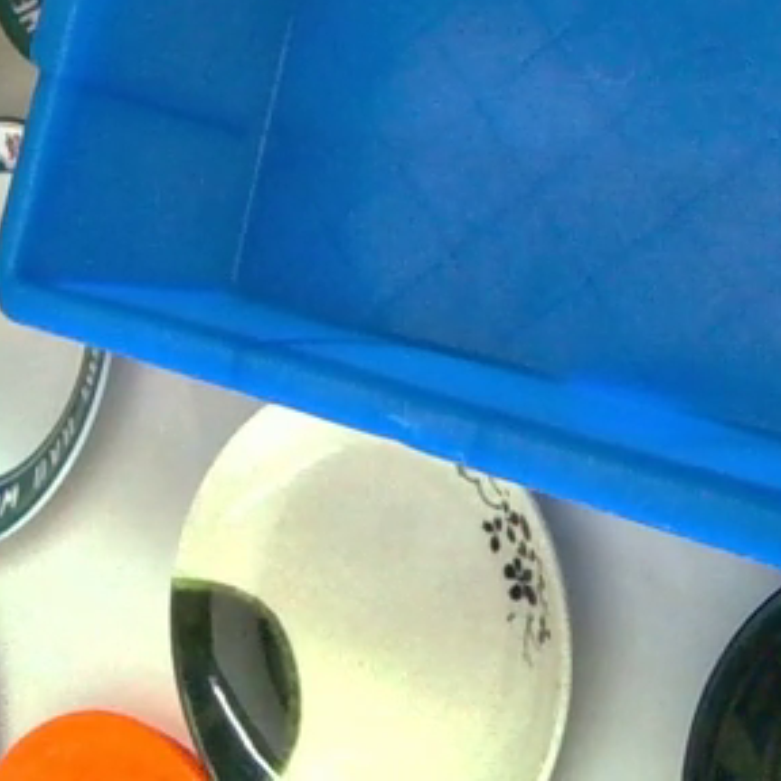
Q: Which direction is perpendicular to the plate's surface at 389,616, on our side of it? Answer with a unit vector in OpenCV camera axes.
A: (-0.55, 0.01, -0.84)
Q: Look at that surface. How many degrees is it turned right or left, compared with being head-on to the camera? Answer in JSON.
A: {"direction": "left", "degrees": 34}
